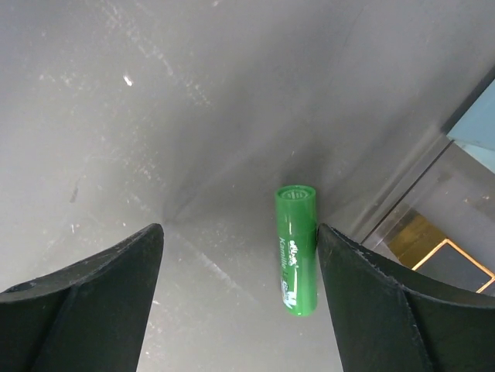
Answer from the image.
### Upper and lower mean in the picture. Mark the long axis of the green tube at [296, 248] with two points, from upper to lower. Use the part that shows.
[293, 185] and [300, 315]

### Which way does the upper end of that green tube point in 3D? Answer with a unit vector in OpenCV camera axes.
(-0.10, -0.95, -0.31)

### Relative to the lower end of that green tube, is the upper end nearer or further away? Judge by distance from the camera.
Nearer.

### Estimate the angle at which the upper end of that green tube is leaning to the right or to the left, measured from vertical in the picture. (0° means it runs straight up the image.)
Left by 3 degrees.

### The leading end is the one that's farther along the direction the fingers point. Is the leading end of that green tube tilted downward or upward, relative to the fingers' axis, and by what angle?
Up by 59 degrees.

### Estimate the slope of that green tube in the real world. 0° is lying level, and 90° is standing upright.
2 degrees.

